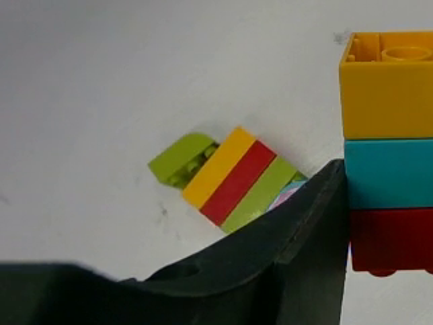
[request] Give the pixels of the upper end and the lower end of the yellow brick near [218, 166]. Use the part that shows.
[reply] [247, 132] and [189, 202]
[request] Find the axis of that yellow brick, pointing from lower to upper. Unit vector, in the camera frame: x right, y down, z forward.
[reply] (0.61, -0.79, -0.07)
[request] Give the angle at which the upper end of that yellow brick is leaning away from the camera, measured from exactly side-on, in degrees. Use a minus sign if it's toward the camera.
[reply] -4
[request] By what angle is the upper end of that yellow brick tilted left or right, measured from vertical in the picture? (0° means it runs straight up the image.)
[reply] 40° right.
